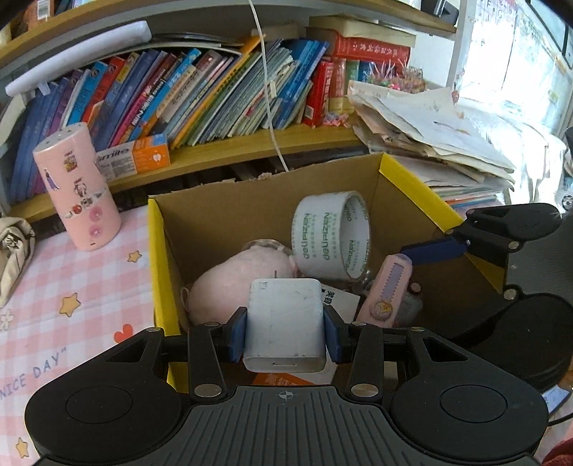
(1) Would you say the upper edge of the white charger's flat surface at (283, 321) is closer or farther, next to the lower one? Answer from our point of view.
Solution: farther
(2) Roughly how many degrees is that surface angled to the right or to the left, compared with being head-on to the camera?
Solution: 2° to the left
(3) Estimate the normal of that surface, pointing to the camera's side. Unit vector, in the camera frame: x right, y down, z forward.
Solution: x=-0.03, y=-0.69, z=-0.72
